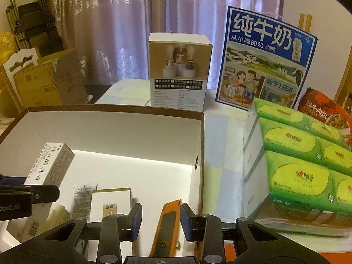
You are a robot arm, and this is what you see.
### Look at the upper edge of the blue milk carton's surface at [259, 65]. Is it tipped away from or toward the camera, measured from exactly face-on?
Toward the camera.

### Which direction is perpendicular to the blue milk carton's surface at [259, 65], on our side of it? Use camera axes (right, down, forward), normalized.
(-0.34, 0.59, -0.73)

